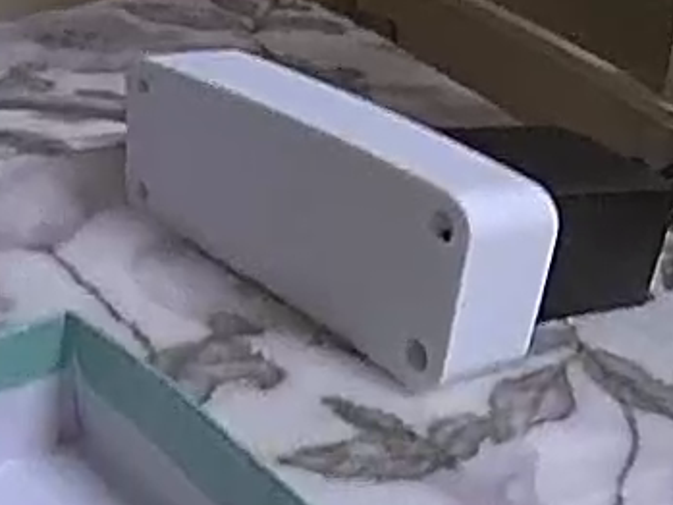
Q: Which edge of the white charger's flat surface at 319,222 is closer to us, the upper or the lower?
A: the upper edge
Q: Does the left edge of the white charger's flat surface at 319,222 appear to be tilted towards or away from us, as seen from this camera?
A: away from us
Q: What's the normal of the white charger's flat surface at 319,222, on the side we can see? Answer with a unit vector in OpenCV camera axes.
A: x=-0.73, y=0.16, z=-0.66
